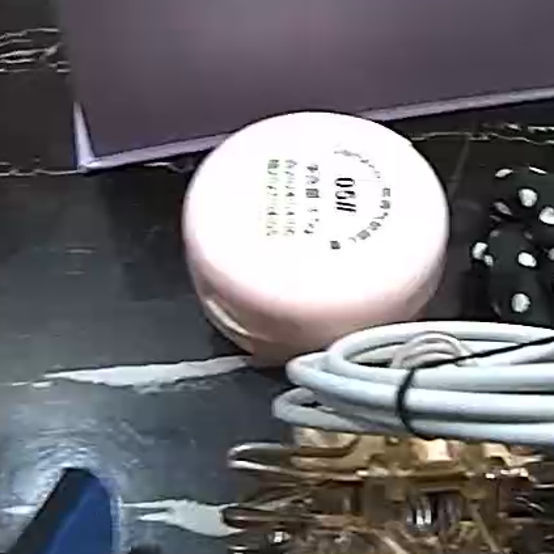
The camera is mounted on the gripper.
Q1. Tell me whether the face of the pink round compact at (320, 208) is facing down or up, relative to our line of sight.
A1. up

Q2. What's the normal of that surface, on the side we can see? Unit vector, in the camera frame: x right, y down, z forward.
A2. x=-0.02, y=-0.54, z=-0.84

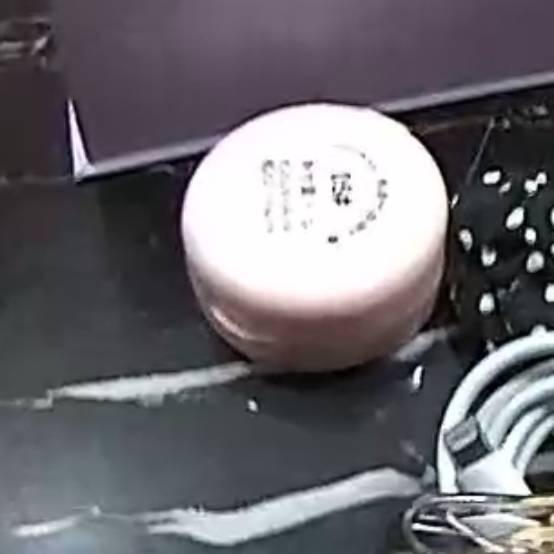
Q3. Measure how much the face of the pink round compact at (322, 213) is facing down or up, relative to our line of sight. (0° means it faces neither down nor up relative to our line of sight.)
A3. 39 deg up

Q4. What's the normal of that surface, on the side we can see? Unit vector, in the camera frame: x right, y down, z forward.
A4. x=-0.10, y=-0.58, z=-0.81

